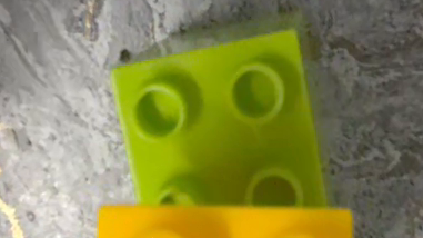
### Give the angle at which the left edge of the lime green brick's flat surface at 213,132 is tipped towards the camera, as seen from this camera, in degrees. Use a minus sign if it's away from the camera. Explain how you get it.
Normal (right, down, forward): (-0.11, 0.08, -0.99)
Result: -6

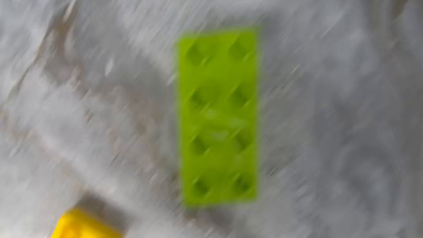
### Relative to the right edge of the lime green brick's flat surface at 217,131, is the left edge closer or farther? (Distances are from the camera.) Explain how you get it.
Normal (right, down, forward): (0.12, -0.06, -0.99)
Result: closer

